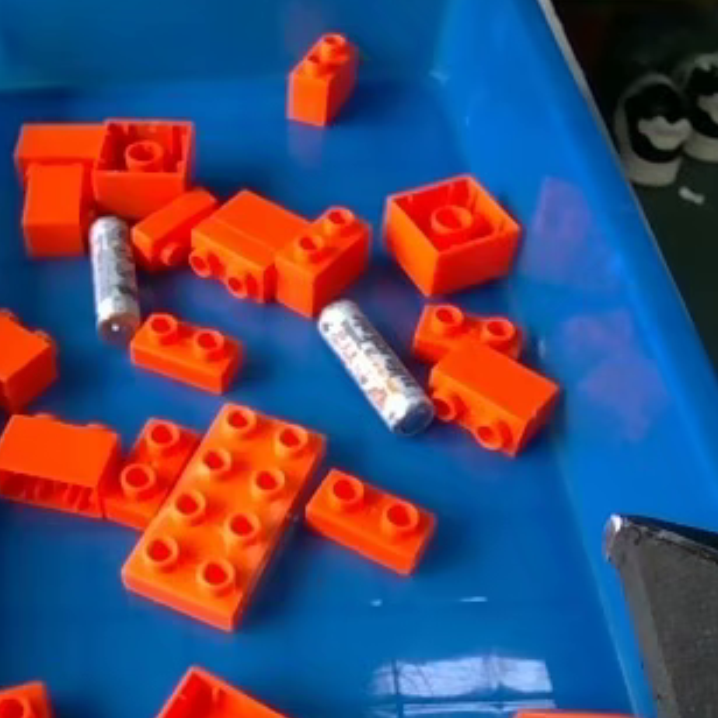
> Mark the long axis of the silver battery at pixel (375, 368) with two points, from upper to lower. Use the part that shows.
(327, 306) and (422, 430)
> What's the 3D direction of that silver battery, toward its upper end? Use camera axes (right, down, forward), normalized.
x=-0.50, y=-0.67, z=0.55
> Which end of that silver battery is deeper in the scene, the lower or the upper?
Upper
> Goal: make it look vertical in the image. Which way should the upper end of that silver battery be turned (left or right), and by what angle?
Turn it 37° right
